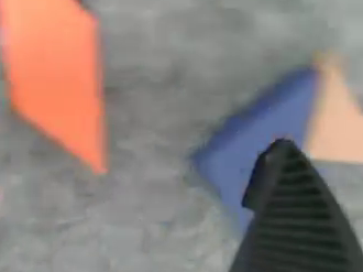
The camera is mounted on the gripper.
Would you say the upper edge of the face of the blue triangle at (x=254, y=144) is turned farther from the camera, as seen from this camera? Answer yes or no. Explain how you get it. Normal (right, down, forward): x=0.46, y=0.41, z=-0.79
Result: No.
